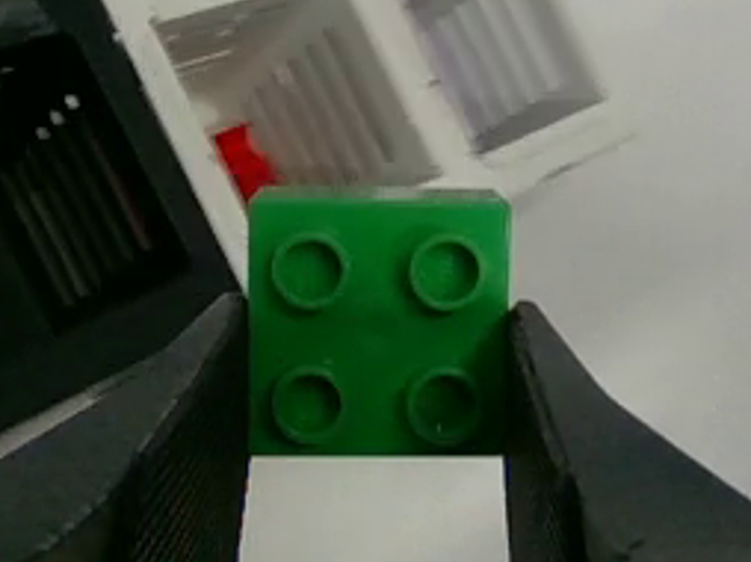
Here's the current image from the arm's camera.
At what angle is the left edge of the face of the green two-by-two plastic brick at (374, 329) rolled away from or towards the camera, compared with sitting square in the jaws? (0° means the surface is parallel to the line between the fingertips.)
towards the camera by 2 deg
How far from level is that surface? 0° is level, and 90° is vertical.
38 deg
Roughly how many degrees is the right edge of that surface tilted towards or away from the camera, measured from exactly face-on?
towards the camera by 1 deg
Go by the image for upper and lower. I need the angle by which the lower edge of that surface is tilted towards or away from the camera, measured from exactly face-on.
away from the camera by 4 deg
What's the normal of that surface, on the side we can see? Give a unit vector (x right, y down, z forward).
x=-0.01, y=0.03, z=-1.00
